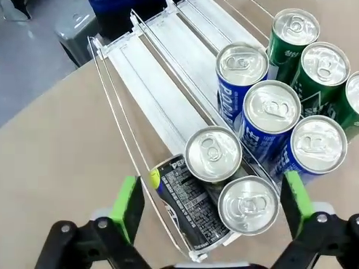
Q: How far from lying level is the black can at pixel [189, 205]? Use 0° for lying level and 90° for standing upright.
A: 7 deg.
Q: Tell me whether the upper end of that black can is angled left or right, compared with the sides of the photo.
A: Left.
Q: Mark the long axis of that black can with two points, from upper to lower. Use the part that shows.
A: [164, 161] and [214, 248]
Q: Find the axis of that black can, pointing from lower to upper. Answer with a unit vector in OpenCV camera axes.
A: (-0.46, -0.86, 0.23)
